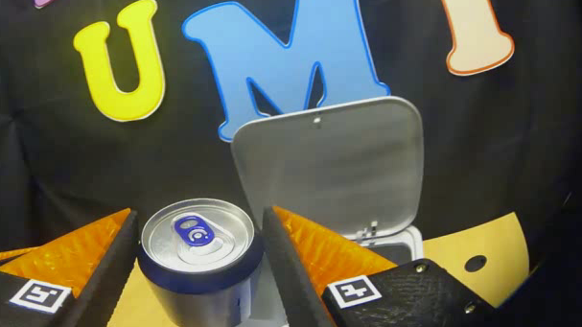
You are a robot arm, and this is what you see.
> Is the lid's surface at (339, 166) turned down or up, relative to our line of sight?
Down.
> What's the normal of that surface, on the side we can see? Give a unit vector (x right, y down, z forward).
(-0.16, 0.57, -0.81)
